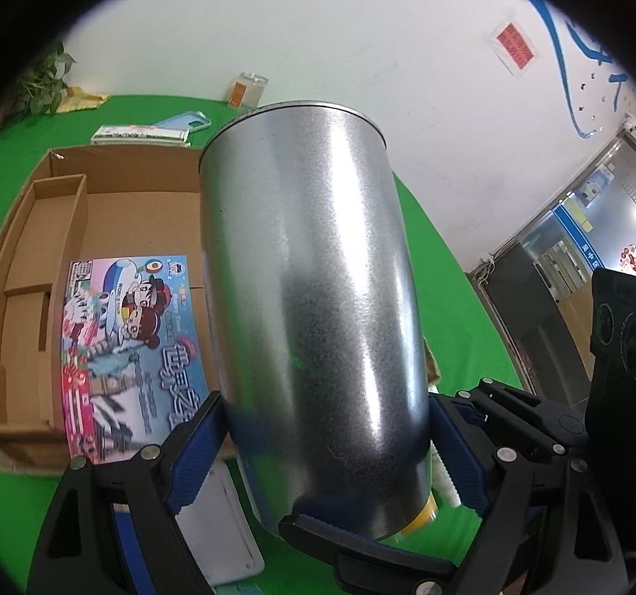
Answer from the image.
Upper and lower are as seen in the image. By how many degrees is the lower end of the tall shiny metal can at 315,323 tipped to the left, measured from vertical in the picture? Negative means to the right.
-8
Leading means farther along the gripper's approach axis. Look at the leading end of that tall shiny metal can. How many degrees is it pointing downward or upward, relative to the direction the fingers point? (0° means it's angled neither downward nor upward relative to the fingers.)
Up by 73°
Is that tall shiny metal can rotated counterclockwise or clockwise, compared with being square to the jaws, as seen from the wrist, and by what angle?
CCW by 8°
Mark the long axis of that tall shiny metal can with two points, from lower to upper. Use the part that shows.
349,543 and 289,102
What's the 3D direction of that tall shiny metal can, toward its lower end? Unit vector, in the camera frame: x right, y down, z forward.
[0.13, 0.99, -0.09]
